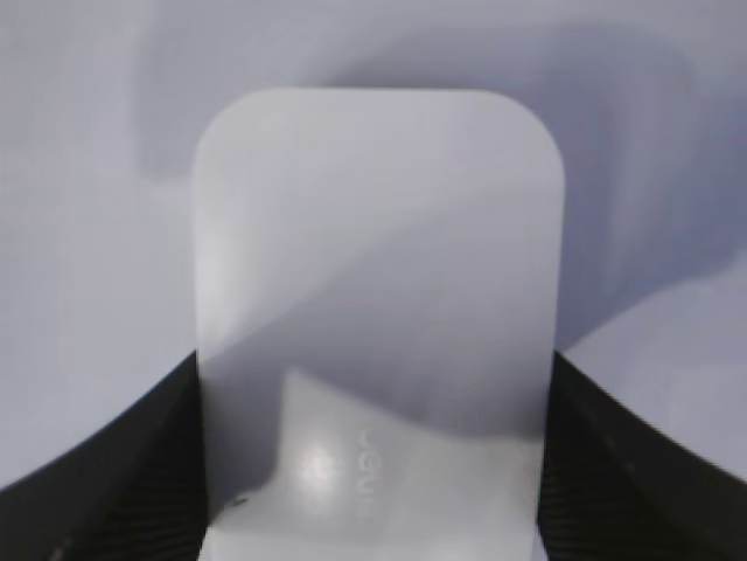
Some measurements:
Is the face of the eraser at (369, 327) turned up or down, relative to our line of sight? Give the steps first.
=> Normal (right, down, forward): [-0.03, 0.20, -0.98]
Result: down
